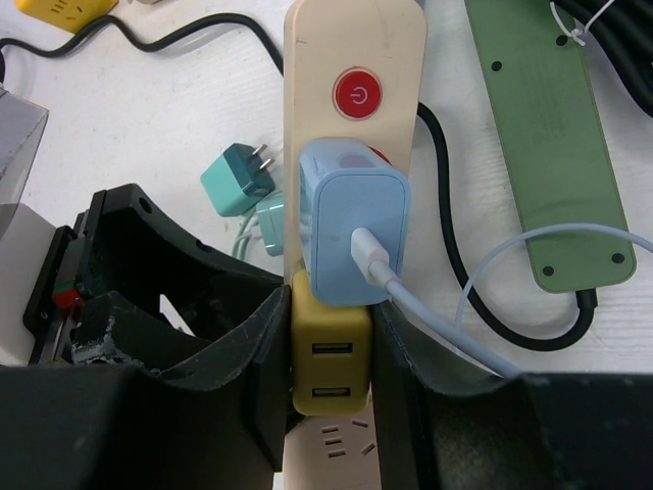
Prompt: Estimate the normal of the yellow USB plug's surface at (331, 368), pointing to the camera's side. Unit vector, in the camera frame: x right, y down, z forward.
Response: x=-0.01, y=0.32, z=-0.95

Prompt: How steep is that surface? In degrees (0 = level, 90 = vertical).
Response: 29 degrees.

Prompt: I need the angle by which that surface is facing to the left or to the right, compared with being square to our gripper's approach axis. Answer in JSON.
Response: {"direction": "right", "degrees": 1}

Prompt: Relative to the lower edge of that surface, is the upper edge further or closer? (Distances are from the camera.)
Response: Closer.

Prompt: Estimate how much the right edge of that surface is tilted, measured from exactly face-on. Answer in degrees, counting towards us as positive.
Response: 0

